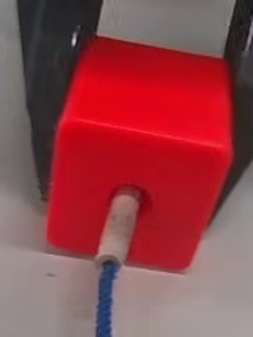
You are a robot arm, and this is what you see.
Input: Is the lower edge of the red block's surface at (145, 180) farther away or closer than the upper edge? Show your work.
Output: Normal (right, down, forward): x=-0.08, y=0.58, z=-0.81
Result: farther away
